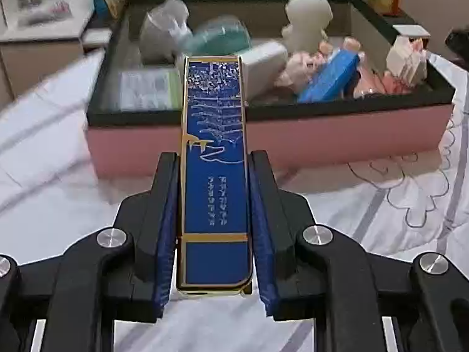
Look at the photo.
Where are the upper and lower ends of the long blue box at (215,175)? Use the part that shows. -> (213,56) and (216,292)
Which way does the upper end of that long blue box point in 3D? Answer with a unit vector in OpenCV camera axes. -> (-0.04, -0.92, 0.38)
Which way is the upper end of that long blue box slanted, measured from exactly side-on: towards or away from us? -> away
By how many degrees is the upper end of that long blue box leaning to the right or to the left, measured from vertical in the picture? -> 1 degree left
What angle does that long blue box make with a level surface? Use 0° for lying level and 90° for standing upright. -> 21 degrees
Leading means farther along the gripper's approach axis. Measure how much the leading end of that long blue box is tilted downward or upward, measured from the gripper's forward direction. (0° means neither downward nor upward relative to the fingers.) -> 35 degrees up
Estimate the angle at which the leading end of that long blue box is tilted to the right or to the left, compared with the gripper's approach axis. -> 0 degrees
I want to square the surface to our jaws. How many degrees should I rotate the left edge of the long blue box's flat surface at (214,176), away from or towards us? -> 0 degrees
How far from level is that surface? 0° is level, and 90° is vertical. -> 21 degrees
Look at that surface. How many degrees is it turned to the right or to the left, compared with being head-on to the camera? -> 1 degree right
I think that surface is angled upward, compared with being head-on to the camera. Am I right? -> yes
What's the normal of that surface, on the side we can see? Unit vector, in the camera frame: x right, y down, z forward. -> (0.06, -0.38, -0.92)
